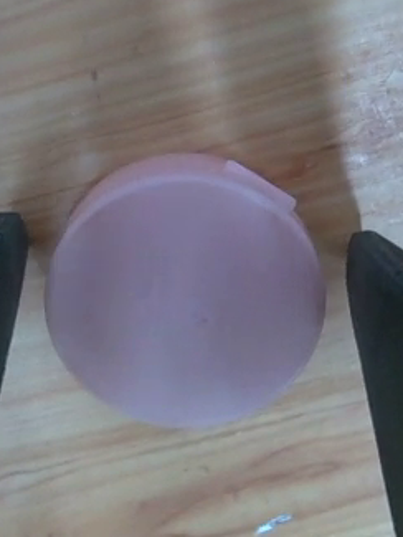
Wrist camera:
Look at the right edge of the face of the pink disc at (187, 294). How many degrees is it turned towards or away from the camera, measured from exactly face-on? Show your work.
Normal (right, down, forward): (0.01, 0.40, -0.91)
Result: 1° towards
